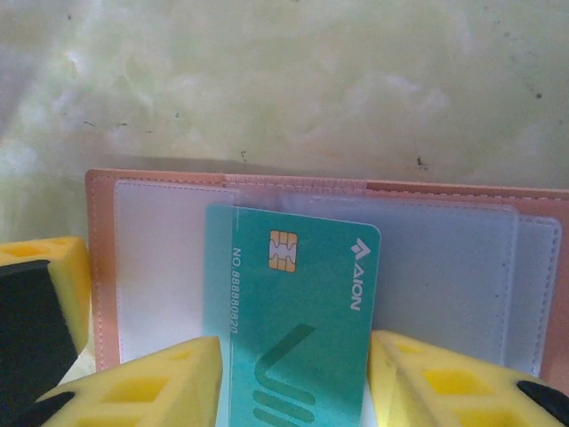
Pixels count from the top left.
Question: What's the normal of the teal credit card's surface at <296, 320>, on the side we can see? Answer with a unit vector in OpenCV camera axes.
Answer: (-0.41, 0.08, -0.91)

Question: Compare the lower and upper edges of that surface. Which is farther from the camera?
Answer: The lower edge

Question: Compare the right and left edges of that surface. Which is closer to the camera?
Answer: The right edge

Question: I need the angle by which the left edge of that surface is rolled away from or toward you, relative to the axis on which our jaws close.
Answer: 23 degrees away from me

